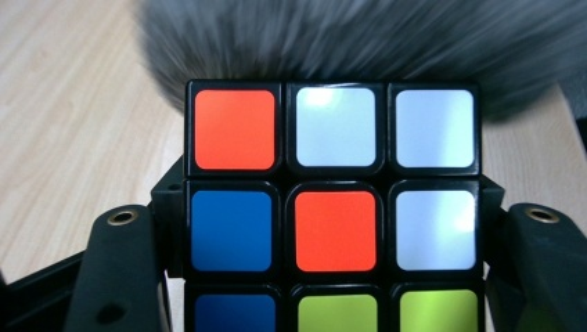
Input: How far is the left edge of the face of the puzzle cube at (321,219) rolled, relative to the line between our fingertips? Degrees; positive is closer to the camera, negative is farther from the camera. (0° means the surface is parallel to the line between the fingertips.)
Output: -1
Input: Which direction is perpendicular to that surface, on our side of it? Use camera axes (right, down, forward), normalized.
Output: (-0.02, -0.02, -1.00)
